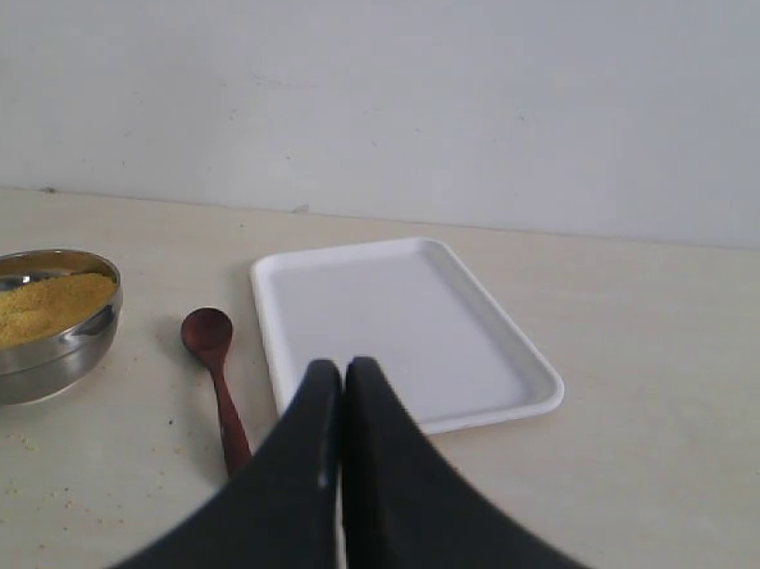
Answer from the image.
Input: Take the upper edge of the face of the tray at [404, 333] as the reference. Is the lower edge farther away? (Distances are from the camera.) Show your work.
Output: Normal (right, down, forward): (0.03, -0.86, -0.50)
Result: No.
